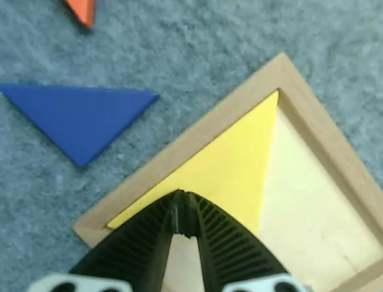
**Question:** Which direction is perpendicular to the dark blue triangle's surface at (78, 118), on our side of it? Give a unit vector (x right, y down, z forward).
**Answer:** x=-0.02, y=0.22, z=-0.97

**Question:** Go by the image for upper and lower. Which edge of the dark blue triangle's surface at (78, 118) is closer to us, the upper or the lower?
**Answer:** upper

